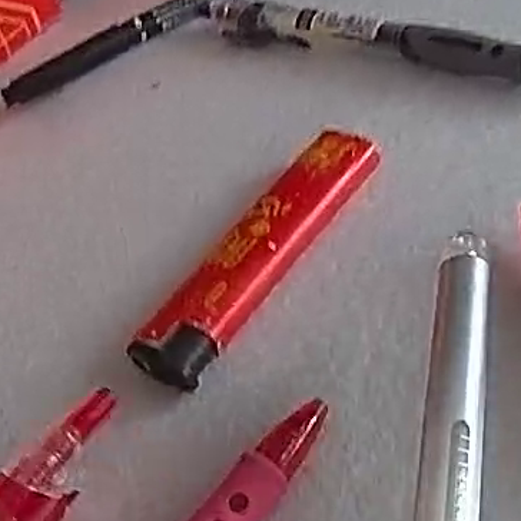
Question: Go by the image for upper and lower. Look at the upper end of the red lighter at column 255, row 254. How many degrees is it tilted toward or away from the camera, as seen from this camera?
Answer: 28° away

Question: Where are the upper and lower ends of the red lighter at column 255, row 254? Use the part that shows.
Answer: column 362, row 133 and column 152, row 379

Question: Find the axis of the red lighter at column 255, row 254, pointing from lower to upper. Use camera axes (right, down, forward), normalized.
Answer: [0.58, -0.68, 0.45]

